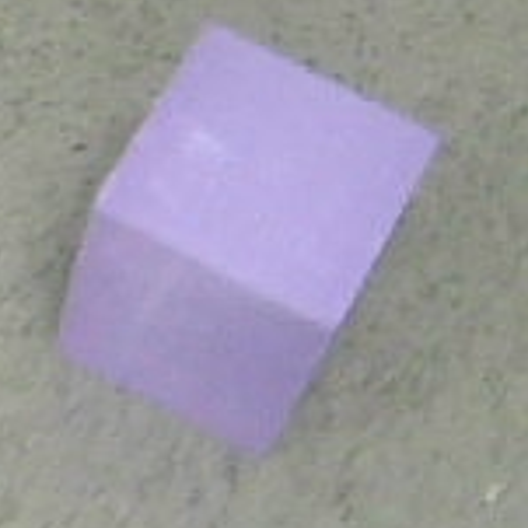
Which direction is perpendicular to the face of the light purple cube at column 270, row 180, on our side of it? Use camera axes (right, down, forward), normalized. x=0.26, y=-0.56, z=-0.79
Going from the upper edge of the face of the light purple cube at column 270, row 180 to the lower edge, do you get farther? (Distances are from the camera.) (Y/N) N
